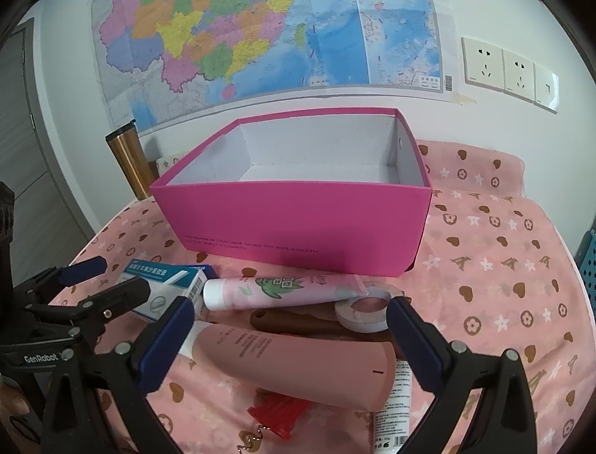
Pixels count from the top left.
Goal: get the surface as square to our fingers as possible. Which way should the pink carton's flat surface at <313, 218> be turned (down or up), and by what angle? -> Turn it 31° up
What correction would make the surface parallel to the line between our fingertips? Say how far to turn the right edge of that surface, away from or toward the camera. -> Turn it 18° away from the camera
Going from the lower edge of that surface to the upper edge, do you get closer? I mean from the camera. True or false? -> True
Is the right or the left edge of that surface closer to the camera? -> The right edge
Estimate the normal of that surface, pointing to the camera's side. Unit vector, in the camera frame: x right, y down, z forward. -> x=-0.28, y=0.67, z=-0.69
